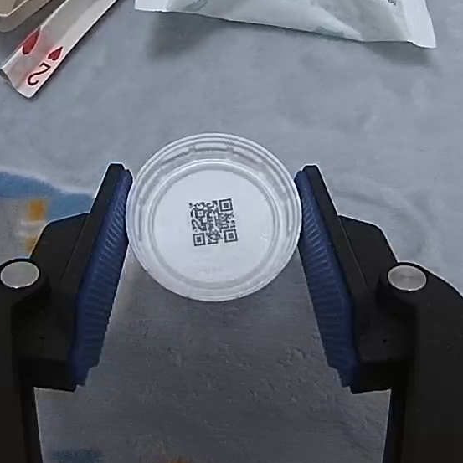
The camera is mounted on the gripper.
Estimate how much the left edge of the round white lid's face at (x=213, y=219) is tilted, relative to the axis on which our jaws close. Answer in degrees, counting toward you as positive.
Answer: -4
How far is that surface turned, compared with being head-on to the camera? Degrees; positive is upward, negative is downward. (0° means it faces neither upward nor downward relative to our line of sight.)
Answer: 12
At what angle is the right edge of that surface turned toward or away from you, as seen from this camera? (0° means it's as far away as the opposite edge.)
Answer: 4° toward me
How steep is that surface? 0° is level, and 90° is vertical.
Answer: 10°
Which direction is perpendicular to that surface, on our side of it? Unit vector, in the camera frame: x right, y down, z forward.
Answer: x=-0.03, y=-0.19, z=-0.98
